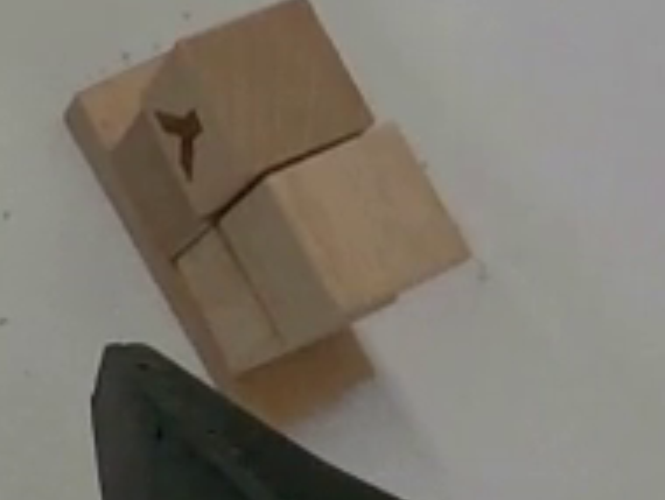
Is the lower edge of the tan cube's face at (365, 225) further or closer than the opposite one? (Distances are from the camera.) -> Closer
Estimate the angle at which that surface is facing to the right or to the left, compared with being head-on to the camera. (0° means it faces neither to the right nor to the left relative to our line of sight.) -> 23 degrees right
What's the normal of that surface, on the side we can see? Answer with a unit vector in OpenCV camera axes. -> x=0.36, y=-0.27, z=-0.89
